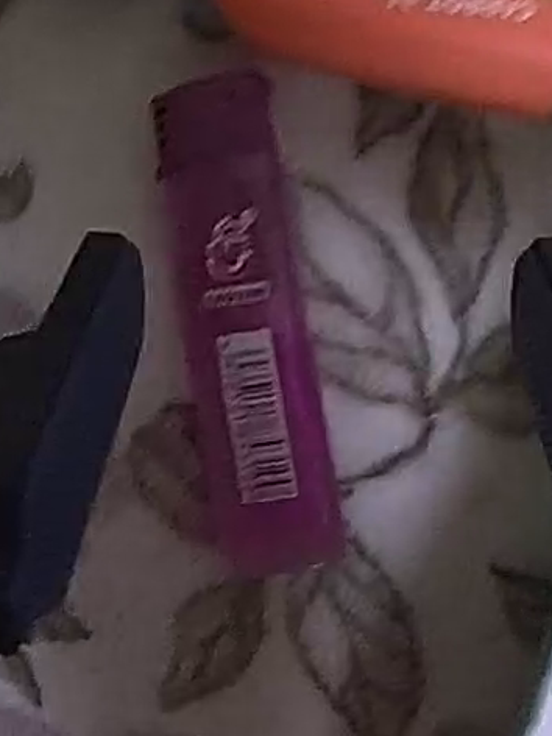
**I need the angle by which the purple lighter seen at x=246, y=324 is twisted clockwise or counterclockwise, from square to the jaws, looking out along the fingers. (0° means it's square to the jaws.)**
Counterclockwise by 13 deg.

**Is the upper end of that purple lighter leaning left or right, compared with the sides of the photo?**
Left.

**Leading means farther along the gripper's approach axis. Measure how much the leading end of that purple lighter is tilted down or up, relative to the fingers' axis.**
Up by 52 deg.

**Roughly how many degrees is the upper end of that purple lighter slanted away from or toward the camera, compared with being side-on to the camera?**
Away by 5 deg.

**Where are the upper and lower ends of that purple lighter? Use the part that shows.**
x=206, y=71 and x=291, y=574

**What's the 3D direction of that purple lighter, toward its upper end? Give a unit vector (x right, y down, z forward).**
x=-0.17, y=-0.99, z=0.03

